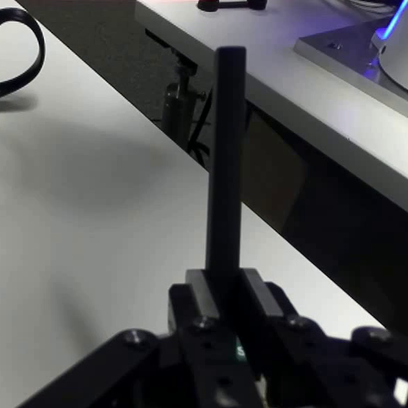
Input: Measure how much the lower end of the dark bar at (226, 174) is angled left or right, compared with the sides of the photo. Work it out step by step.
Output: Ends: lower (222, 293); upper (230, 46)
Result: 2° left
